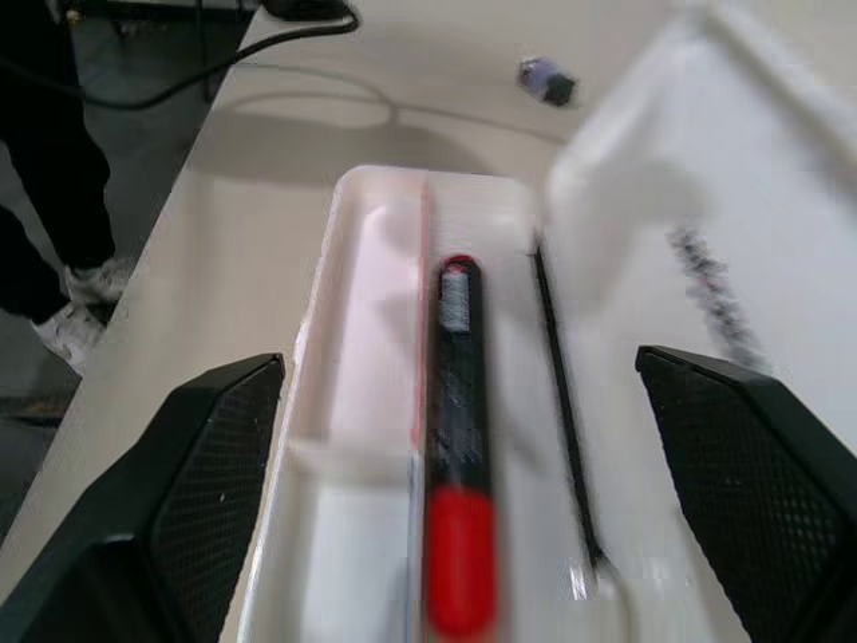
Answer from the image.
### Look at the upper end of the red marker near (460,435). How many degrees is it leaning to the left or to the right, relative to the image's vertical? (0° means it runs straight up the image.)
0 degrees

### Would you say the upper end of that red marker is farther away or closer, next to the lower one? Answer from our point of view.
farther away

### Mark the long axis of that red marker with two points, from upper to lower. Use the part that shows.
(461,256) and (460,638)

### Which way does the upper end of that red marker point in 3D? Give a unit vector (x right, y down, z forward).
(0.04, -0.80, 0.60)

